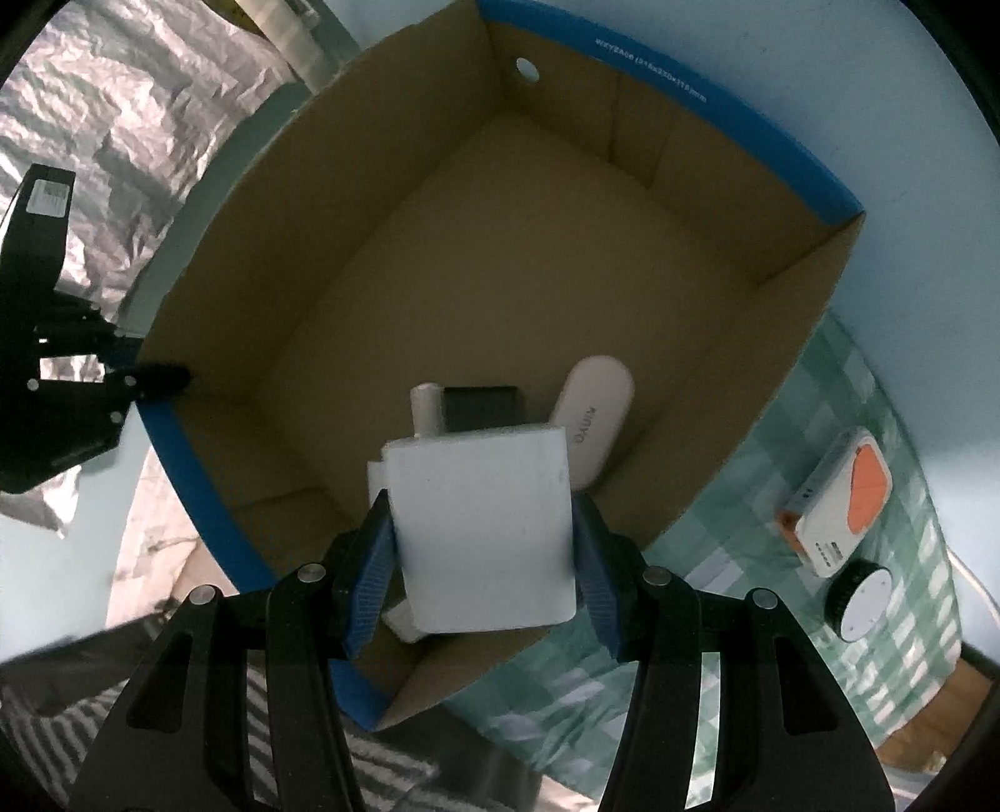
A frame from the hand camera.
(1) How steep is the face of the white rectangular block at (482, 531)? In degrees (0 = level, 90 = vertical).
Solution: 9°
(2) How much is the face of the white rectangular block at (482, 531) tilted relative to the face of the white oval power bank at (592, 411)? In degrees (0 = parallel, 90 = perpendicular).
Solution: 10°
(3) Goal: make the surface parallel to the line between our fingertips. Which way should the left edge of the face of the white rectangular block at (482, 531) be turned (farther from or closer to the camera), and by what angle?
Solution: turn it 4° closer to the camera
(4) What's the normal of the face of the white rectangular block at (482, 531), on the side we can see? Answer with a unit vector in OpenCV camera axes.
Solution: (-0.02, -0.02, -1.00)
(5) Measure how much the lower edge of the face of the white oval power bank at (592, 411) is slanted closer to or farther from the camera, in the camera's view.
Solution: 3° closer
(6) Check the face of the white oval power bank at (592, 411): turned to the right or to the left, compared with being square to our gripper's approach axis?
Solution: left
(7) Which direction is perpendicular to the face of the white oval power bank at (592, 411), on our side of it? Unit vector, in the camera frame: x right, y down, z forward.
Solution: (-0.18, -0.07, -0.98)
